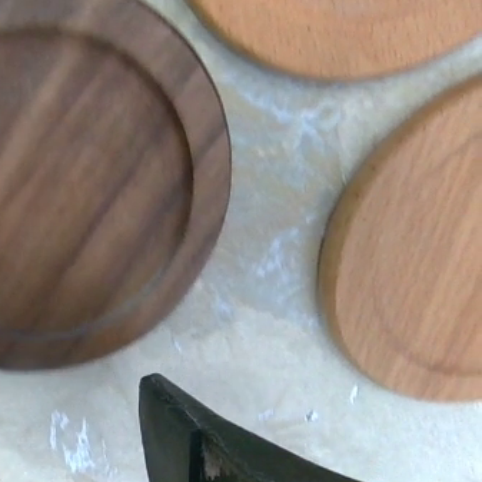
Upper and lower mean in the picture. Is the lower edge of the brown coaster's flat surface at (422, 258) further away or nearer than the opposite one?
Further away.
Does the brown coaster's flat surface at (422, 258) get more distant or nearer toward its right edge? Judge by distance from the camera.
More distant.
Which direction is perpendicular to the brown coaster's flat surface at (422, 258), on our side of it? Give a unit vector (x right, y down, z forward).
(0.37, 0.33, -0.87)
